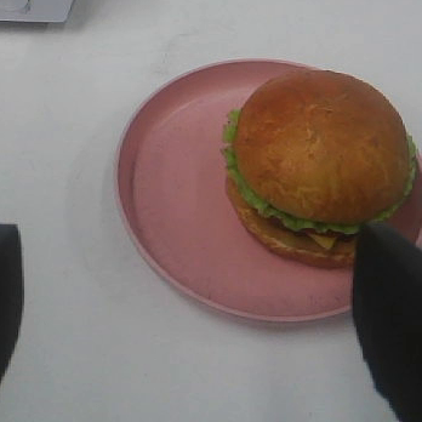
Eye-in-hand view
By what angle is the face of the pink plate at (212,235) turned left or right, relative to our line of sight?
Right by 2 degrees
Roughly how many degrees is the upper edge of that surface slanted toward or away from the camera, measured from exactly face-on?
Away by 30 degrees
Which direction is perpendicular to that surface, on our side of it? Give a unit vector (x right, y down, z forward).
(0.03, -0.53, -0.85)
